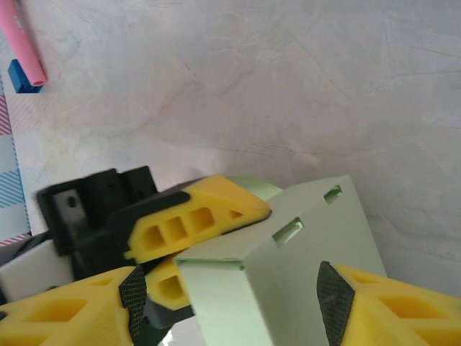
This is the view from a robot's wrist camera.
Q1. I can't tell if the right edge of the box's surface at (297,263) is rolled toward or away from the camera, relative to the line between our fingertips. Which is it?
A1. Away

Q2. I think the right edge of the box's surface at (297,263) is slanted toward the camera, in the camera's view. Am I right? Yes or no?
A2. No

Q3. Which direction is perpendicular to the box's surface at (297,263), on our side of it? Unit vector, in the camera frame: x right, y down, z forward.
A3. (0.68, -0.23, -0.70)

